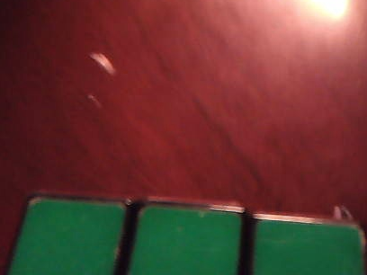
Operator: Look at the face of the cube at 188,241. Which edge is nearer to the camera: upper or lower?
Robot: lower
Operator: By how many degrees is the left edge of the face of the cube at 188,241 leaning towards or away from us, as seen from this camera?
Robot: 3 degrees away
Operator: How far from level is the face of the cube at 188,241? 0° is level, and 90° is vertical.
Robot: 12 degrees
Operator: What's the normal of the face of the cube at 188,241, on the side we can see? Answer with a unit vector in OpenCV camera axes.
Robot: x=-0.06, y=-0.37, z=-0.93
